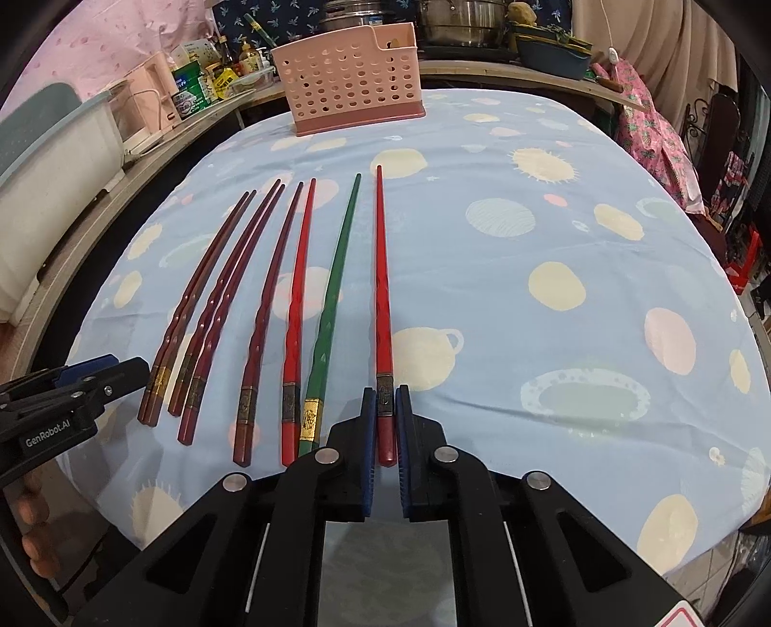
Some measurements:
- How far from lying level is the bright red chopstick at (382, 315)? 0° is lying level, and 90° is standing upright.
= 1°
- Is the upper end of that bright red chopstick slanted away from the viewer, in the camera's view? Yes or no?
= yes
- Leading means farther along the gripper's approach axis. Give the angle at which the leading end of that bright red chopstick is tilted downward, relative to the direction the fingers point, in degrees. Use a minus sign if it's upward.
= -40
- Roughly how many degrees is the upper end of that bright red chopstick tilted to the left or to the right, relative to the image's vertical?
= 2° left
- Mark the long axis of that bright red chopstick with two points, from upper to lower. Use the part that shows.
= (378, 165) and (388, 466)
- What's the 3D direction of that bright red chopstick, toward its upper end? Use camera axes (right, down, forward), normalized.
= x=-0.03, y=-0.80, z=0.60
